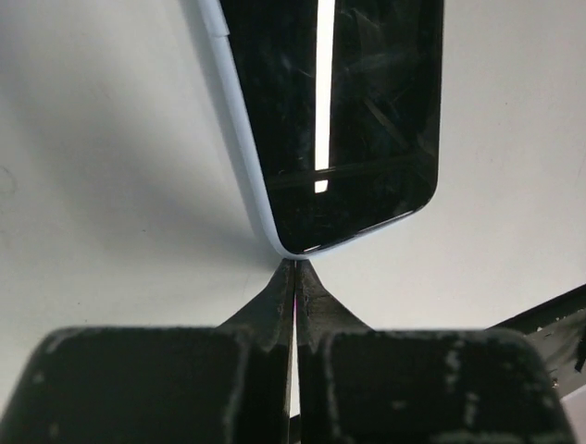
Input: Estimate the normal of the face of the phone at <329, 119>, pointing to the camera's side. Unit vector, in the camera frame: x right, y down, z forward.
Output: (0.40, 0.37, -0.84)
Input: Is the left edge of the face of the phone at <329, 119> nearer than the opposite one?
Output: yes
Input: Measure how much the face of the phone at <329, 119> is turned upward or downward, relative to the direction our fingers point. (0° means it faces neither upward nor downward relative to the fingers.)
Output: 27° up
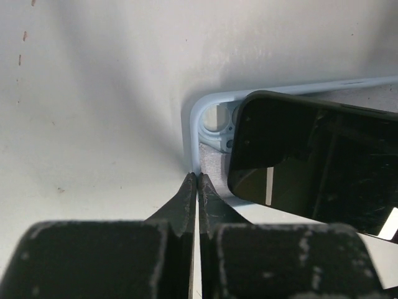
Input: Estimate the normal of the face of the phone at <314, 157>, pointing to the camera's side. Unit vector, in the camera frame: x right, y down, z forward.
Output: (-0.30, 0.41, -0.86)
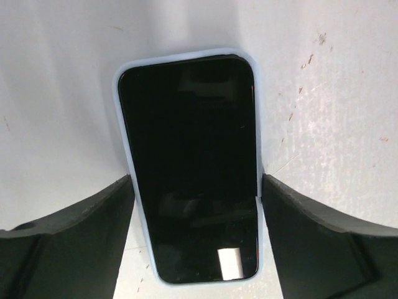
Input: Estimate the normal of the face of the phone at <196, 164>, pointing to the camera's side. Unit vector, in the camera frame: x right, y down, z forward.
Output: (-0.04, 0.32, -0.95)
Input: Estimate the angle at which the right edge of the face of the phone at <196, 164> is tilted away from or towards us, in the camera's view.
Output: 3° towards
